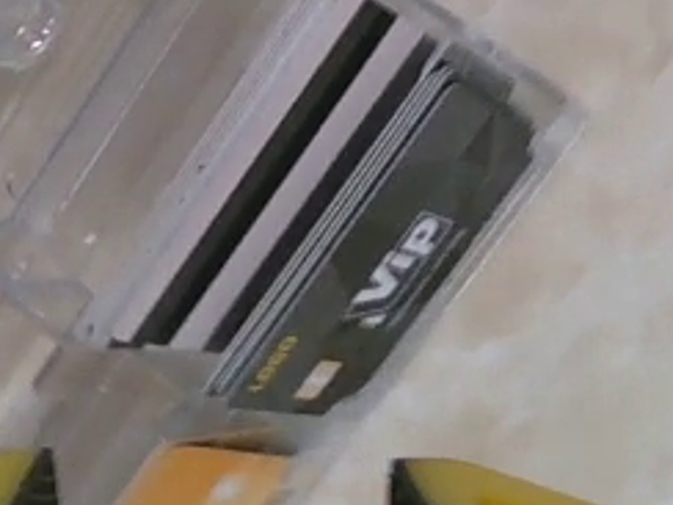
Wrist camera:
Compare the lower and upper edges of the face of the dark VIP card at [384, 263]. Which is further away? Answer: The lower edge
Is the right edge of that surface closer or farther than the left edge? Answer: Farther
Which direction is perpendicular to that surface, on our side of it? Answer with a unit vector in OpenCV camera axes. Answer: x=0.61, y=0.59, z=-0.53
